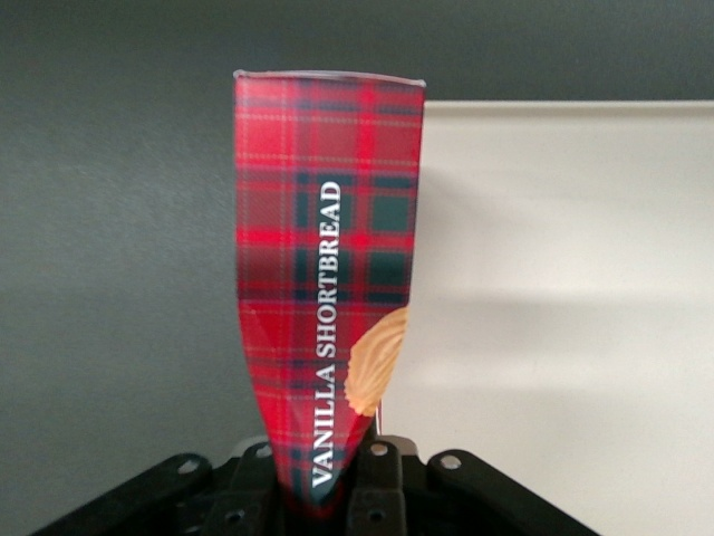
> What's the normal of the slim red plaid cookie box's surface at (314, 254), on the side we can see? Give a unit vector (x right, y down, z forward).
[0.05, 0.15, -0.99]
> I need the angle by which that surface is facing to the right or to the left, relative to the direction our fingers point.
to the right by 3°
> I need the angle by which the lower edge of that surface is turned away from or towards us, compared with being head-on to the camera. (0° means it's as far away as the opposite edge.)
away from us by 7°
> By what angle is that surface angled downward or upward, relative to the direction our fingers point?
0°
